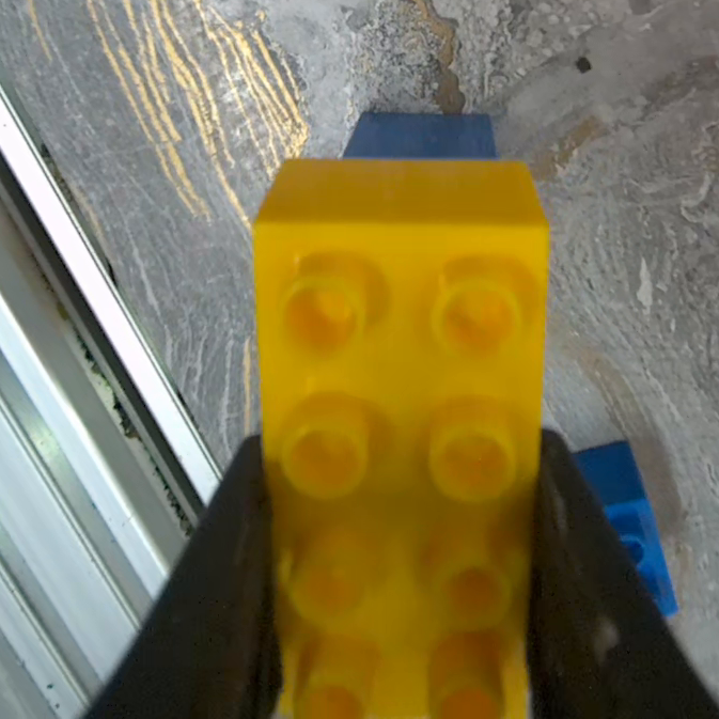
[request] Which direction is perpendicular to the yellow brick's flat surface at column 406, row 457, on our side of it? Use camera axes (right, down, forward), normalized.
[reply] x=-0.07, y=0.46, z=-0.89
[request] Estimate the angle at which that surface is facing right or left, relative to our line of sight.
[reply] 1 degree left
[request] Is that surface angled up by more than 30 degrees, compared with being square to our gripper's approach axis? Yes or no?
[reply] No
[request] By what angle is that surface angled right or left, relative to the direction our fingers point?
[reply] 0 degrees
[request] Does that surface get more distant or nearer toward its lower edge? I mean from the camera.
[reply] More distant
